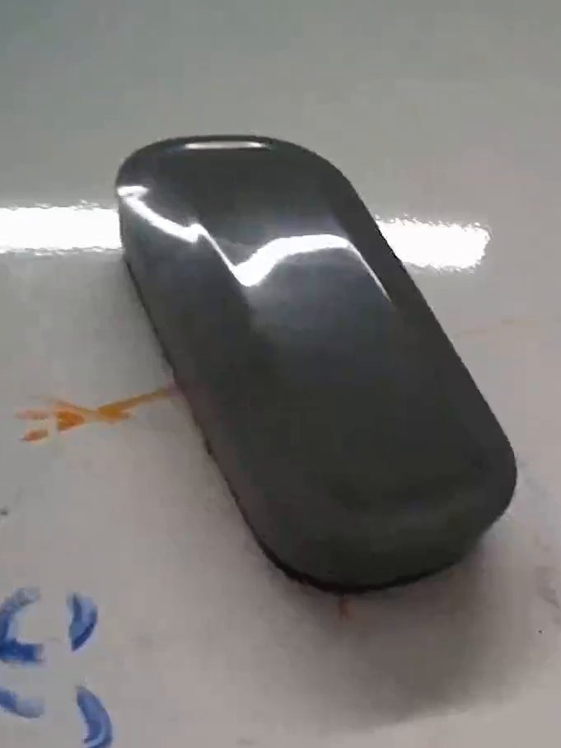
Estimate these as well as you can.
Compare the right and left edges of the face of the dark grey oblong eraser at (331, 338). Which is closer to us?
left

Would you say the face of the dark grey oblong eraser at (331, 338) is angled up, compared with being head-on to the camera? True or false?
true

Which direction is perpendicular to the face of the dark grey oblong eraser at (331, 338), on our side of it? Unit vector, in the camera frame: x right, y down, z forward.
(0.12, -0.68, -0.72)

